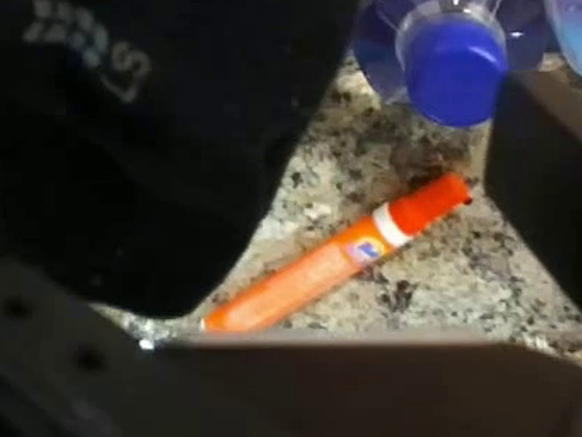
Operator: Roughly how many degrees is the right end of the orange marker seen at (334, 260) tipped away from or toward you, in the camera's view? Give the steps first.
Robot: Ends: right (464, 181); left (208, 337)
Axis, left to right (right, down, forward): (0.75, -0.51, -0.42)
Result: Toward me by 25°.
